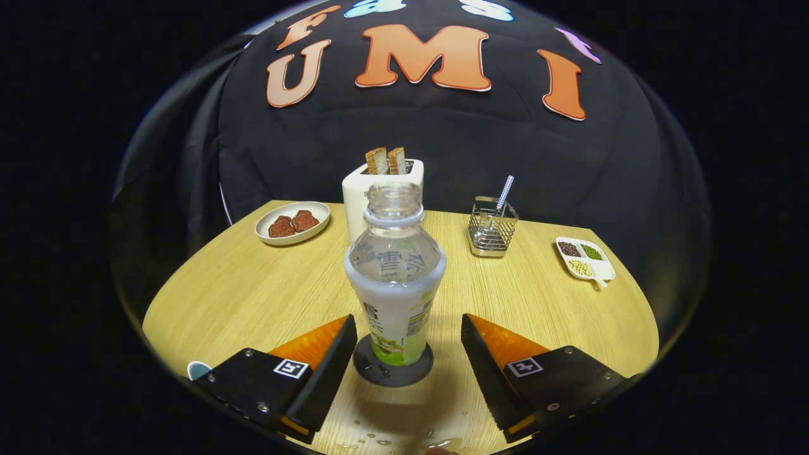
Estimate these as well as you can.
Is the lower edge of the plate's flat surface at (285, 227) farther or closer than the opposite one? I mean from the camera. Closer
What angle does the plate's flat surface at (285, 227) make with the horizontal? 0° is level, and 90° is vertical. 5°
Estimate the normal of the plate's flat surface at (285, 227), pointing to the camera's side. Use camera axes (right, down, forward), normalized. [0.05, -0.83, -0.56]
